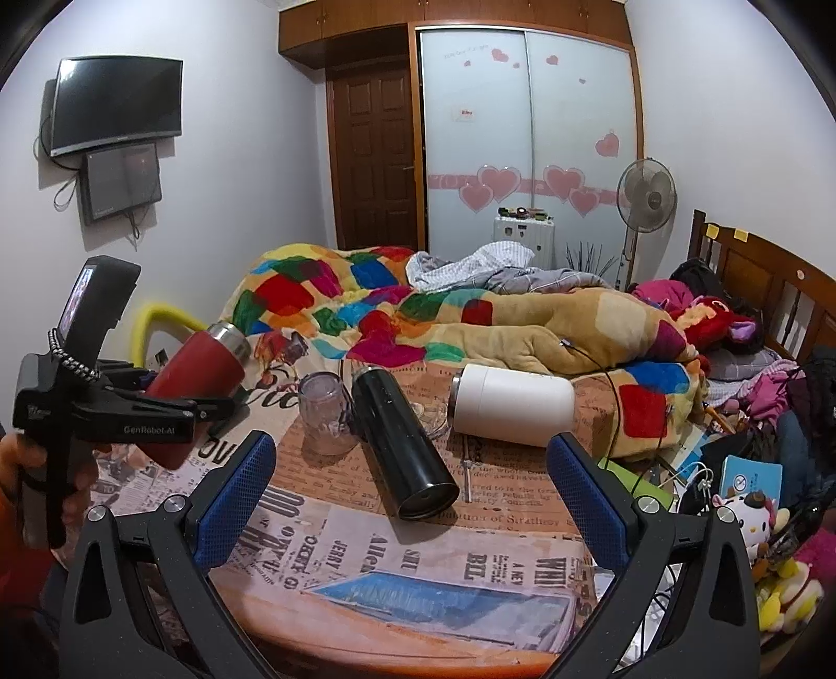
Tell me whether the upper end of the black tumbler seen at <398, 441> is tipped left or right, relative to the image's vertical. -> Left.
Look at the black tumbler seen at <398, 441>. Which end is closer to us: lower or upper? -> Lower.
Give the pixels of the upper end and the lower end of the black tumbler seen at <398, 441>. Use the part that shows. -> <362, 368> and <437, 513>
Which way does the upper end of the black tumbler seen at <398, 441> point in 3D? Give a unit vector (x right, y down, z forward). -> [-0.40, -0.47, 0.79]
